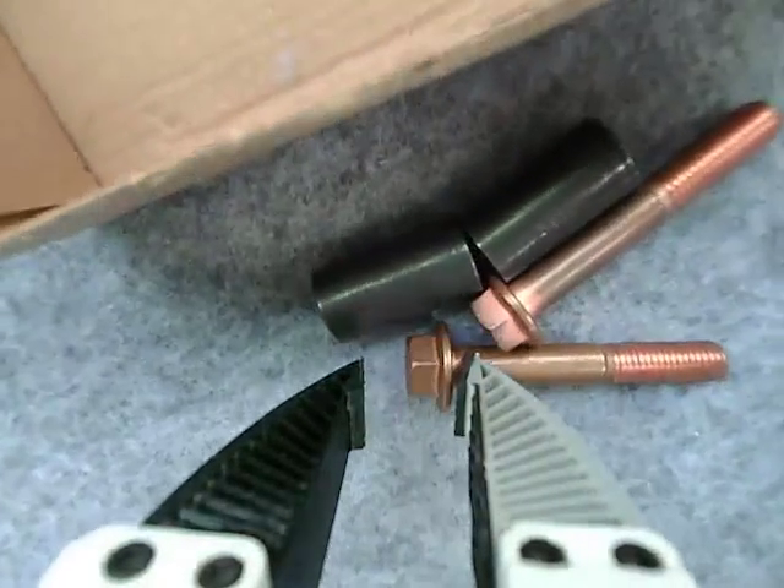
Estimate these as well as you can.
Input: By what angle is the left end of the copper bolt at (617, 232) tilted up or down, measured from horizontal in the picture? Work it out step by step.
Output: Ends: left (486, 330); right (776, 111)
Result: 37° down.
